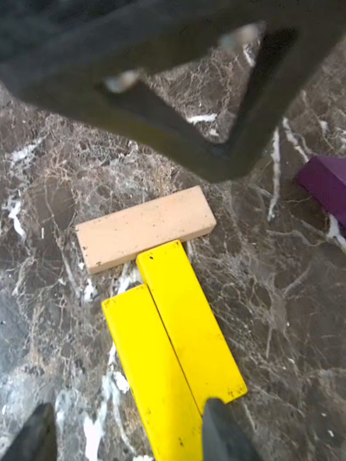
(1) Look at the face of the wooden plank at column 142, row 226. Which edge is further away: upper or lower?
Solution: The upper edge
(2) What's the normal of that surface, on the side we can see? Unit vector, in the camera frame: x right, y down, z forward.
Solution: x=0.18, y=-0.38, z=-0.91
